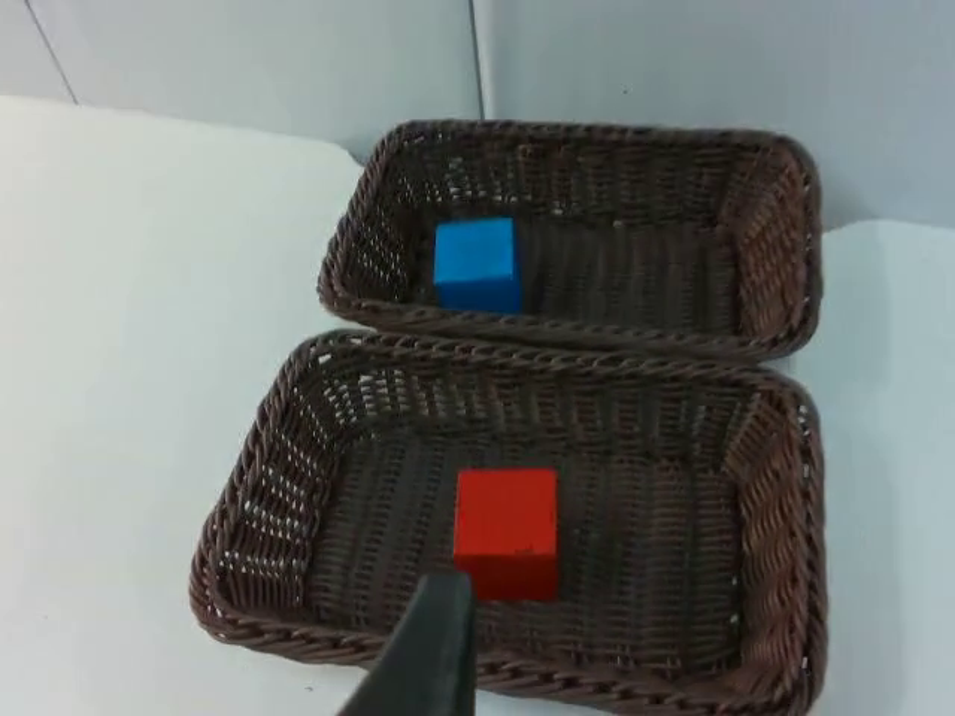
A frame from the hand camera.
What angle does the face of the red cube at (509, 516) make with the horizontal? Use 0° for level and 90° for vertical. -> 3 degrees
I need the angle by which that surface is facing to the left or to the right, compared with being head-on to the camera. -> left by 4 degrees
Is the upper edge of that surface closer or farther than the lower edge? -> farther
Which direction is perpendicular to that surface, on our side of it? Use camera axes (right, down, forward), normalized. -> (-0.09, -0.64, -0.77)
